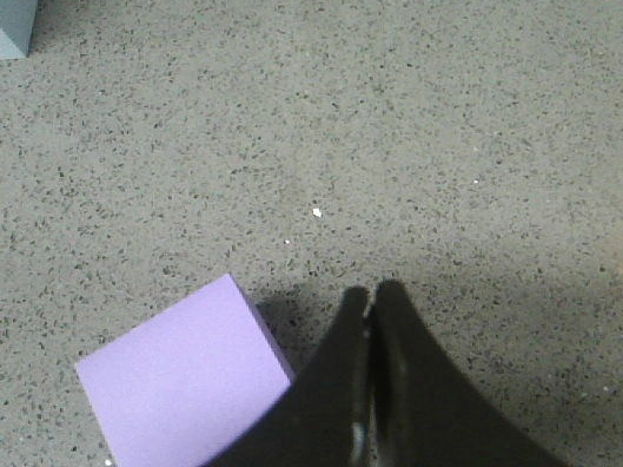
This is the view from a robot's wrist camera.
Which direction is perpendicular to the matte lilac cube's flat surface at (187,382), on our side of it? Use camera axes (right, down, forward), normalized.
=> (-0.08, -0.29, -0.95)
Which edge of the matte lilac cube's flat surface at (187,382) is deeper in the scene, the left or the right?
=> left
